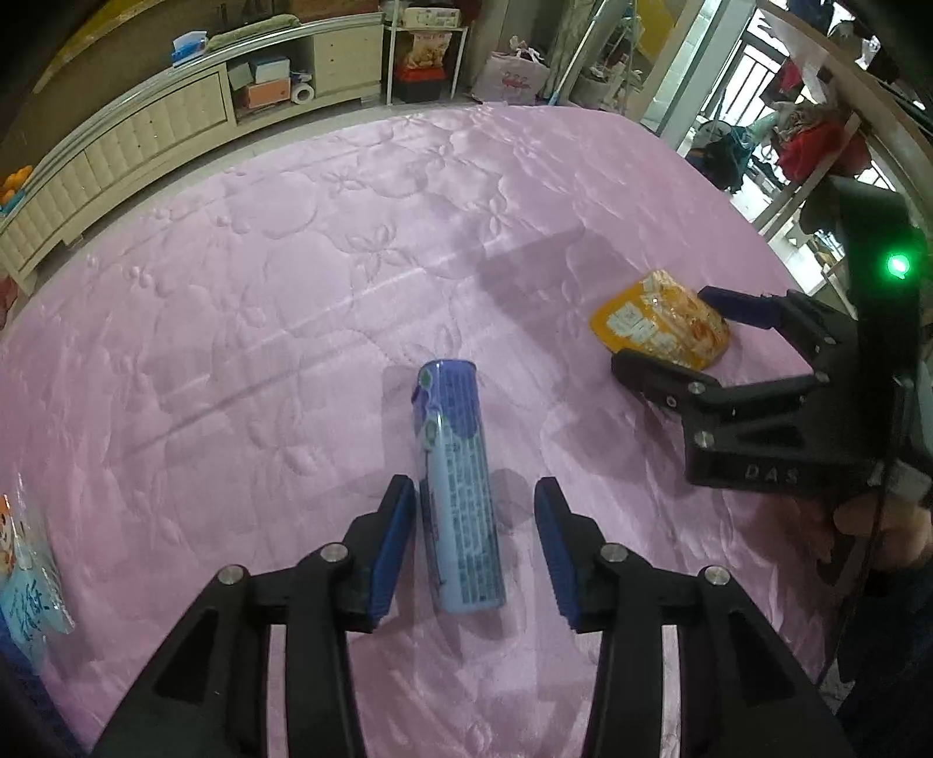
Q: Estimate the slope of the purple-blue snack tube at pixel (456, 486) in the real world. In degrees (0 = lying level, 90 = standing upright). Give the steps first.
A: Ends: lower (469, 613); upper (446, 358)
Axis, upper to lower (right, down, forward): (0.09, 0.92, -0.37)
Up: (0.14, -0.42, -0.89)
Result: 3 deg
